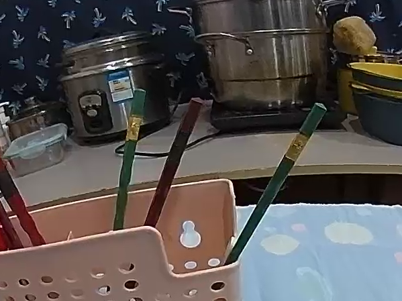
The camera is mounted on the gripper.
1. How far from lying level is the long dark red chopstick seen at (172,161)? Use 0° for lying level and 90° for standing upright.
62°
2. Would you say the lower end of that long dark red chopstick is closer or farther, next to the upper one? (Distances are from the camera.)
Farther
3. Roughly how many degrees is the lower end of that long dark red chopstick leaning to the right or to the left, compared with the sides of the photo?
Left by 21°
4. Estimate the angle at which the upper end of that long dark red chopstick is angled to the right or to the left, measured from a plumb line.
Right by 28°
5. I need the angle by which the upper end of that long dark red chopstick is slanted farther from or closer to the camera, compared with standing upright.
Closer by 1°
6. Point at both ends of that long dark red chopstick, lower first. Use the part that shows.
(149,226) and (197,98)
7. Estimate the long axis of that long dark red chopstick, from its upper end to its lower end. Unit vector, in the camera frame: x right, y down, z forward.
[-0.35, 0.90, 0.25]
